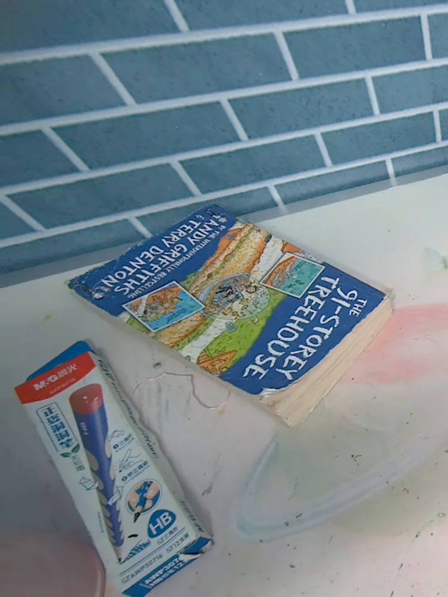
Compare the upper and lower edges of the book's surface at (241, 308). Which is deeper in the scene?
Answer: the upper edge
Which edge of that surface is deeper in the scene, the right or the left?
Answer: the left edge
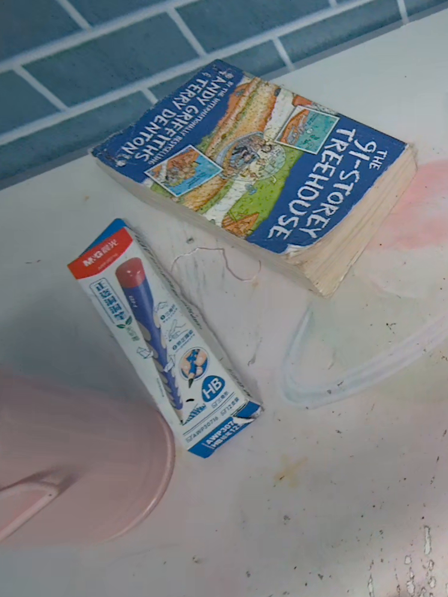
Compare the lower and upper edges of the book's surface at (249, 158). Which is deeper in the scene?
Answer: the upper edge
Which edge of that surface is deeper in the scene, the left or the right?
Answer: the left edge
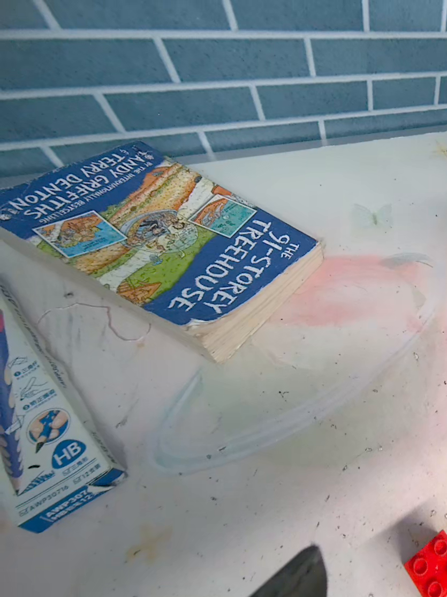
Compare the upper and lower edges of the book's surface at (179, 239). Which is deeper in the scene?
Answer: the upper edge
